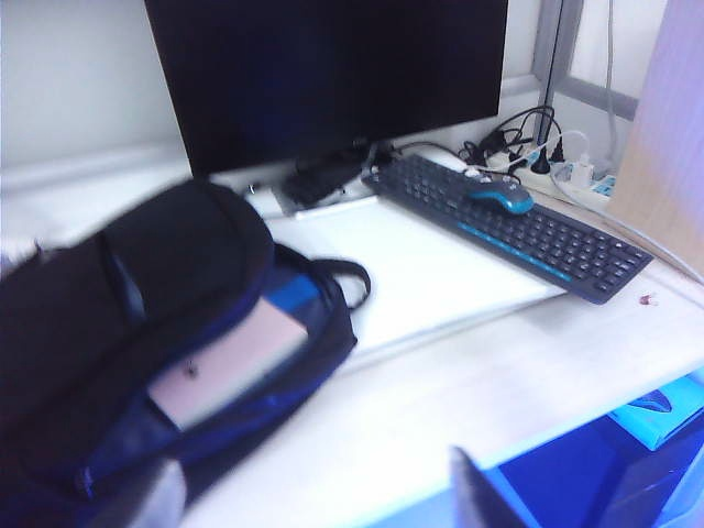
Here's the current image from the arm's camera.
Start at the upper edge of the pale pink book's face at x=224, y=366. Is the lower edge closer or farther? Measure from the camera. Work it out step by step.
Normal (right, down, forward): [-0.03, -0.80, -0.60]
Result: closer

